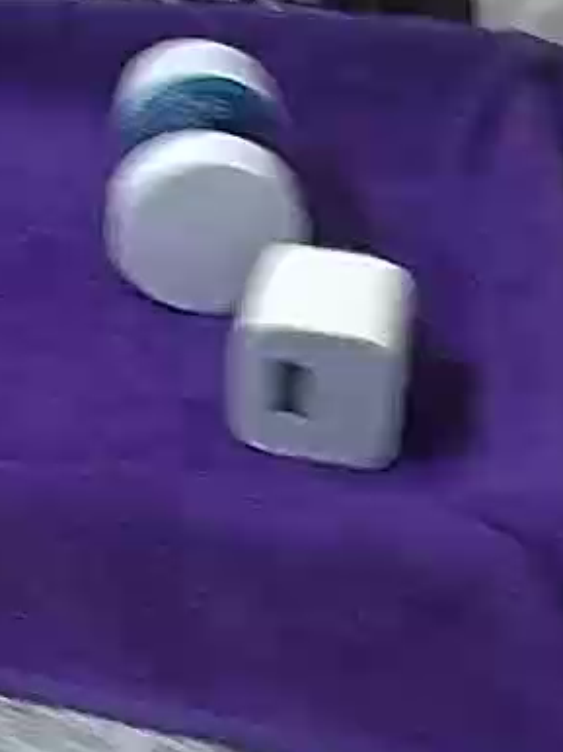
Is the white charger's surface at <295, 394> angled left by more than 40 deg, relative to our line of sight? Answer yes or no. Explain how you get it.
Normal (right, down, forward): x=-0.24, y=0.45, z=-0.86
Result: no
